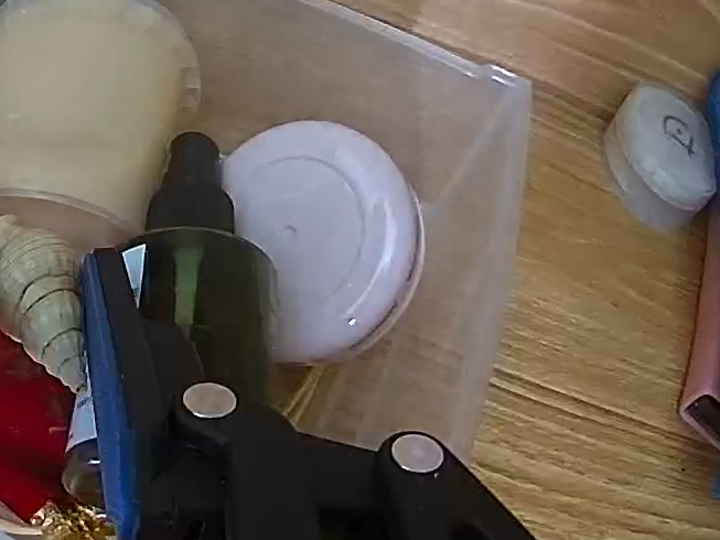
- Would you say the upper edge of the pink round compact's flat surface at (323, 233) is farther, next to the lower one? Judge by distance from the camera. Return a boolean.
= True
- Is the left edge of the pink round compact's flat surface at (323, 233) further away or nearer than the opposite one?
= Further away.
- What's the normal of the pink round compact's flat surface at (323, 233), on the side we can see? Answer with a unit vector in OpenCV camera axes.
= [-0.19, -0.12, -0.97]
